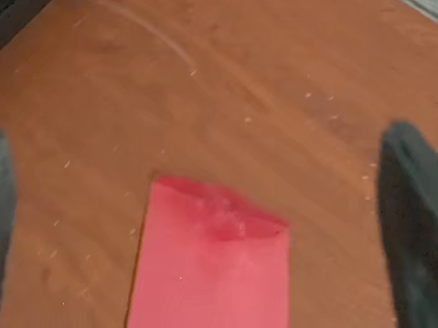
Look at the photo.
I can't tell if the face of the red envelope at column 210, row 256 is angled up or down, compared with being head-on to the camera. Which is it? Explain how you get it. Normal (right, down, forward): [0.34, -0.46, -0.82]
Result: up
